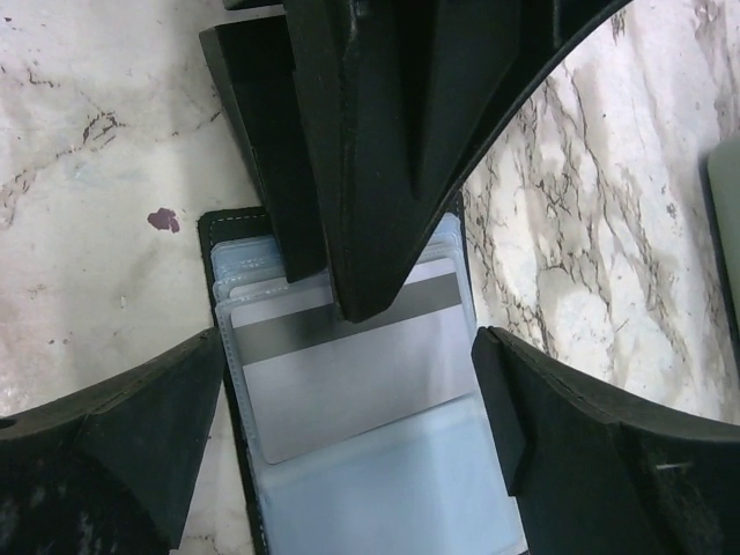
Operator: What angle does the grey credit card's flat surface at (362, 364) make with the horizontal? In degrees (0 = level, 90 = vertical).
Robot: 1 degree.
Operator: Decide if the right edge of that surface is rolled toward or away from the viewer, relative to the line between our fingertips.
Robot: Away.
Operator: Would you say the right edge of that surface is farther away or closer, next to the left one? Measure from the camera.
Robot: Farther away.
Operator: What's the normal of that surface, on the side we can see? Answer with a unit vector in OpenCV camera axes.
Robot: [0.43, -0.05, -0.90]
